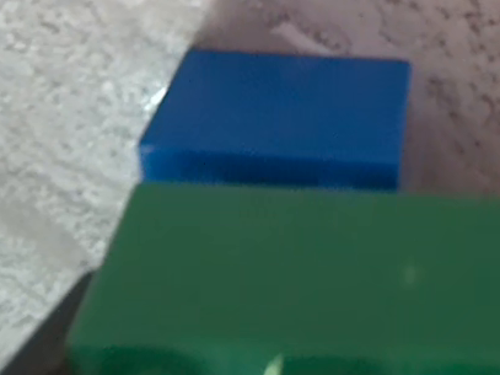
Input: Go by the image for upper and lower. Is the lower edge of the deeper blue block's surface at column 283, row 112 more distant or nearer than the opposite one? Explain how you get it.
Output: Normal (right, down, forward): (-0.07, -0.68, -0.73)
Result: nearer
